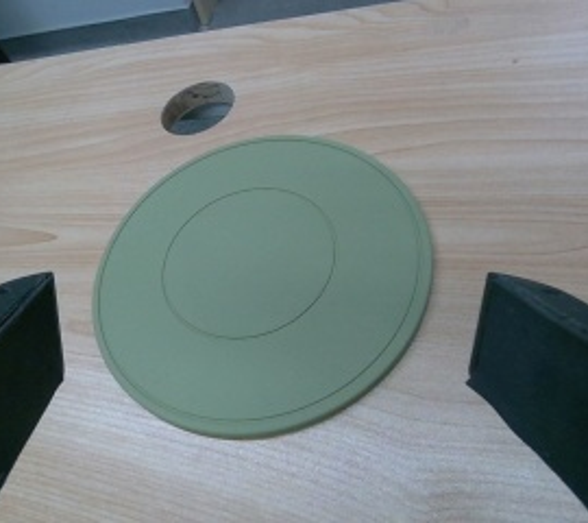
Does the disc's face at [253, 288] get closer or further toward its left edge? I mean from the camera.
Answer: further
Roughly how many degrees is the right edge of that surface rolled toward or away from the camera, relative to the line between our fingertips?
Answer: toward the camera by 18 degrees
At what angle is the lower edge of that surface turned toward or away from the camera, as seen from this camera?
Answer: toward the camera by 30 degrees
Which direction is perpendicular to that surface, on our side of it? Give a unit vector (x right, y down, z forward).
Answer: [-0.18, -0.52, -0.83]
